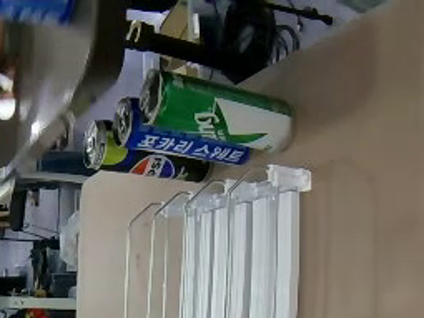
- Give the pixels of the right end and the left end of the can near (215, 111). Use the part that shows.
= (291, 131) and (139, 95)
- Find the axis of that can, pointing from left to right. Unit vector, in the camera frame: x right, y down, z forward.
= [0.90, 0.17, 0.40]
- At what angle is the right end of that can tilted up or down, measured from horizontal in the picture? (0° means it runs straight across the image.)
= 13° down
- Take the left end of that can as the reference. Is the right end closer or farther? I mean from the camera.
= Farther
